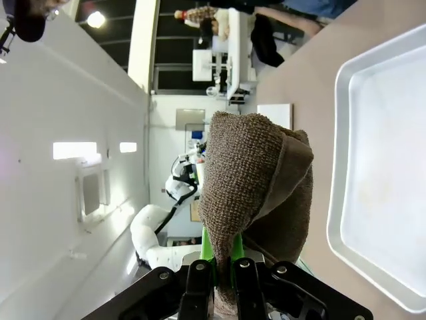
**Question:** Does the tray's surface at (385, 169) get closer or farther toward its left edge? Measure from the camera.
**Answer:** Farther

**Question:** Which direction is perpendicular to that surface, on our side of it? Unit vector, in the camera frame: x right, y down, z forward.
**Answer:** (-1.00, -0.01, -0.08)

